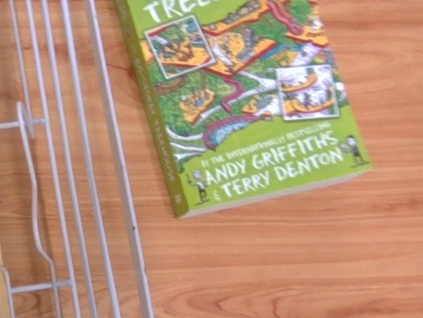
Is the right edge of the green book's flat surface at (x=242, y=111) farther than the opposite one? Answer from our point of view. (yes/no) Yes.
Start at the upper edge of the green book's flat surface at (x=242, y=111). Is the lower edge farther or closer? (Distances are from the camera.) Closer.
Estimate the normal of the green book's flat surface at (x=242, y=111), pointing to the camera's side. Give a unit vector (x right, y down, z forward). (0.39, -0.33, -0.86)
